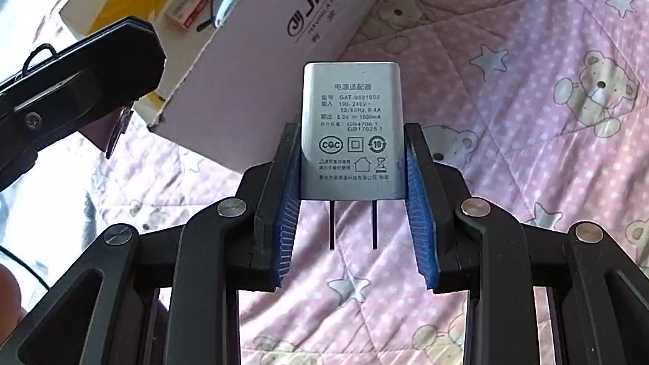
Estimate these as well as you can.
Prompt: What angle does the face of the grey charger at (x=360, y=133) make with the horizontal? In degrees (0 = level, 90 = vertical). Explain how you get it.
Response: Normal (right, down, forward): [-0.06, -0.05, -1.00]
Up: [-0.36, -0.19, -0.92]
Result: 19°

